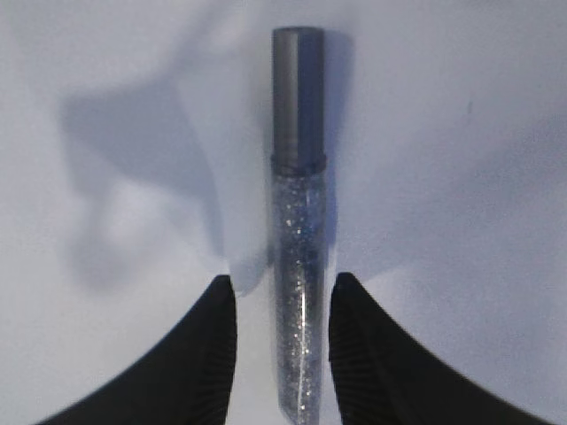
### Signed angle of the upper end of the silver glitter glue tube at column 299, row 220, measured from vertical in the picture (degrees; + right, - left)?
0

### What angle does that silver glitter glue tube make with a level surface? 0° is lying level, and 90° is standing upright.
1 degree

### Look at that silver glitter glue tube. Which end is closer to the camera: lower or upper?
the upper end

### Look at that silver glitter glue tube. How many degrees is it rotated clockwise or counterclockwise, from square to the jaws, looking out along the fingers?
counterclockwise by 1 degree

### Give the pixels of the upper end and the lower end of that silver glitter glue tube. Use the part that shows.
column 299, row 26 and column 299, row 424

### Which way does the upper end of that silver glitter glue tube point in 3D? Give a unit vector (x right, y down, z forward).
x=-0.02, y=-0.88, z=-0.48

